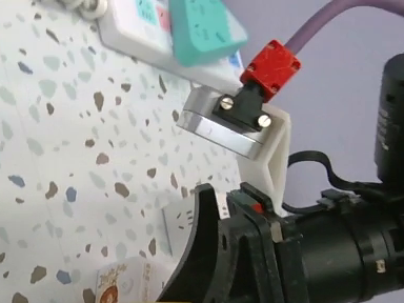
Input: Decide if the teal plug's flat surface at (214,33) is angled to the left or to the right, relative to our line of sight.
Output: Right
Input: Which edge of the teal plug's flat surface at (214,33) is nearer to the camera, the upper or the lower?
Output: Lower
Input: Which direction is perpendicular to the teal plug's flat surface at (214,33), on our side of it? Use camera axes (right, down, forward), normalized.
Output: x=0.65, y=-0.46, z=-0.61
